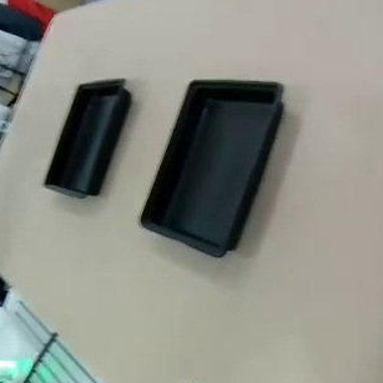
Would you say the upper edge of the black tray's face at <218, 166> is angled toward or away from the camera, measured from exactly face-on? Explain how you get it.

Normal (right, down, forward): (-0.63, -0.32, -0.71)
Result: Away.

